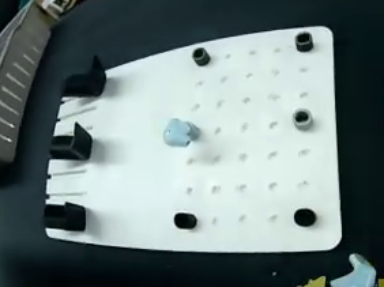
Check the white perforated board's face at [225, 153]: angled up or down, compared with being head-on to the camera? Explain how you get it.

Normal (right, down, forward): x=-0.49, y=-0.28, z=-0.82
Result: Up

